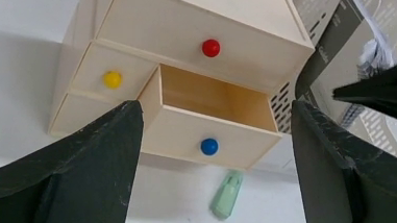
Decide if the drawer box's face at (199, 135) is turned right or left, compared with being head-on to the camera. right
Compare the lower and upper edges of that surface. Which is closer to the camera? upper
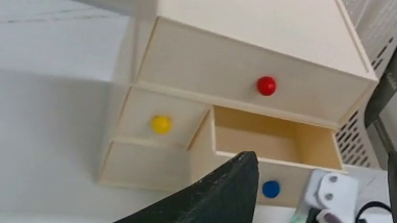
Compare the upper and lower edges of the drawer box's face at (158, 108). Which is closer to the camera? upper
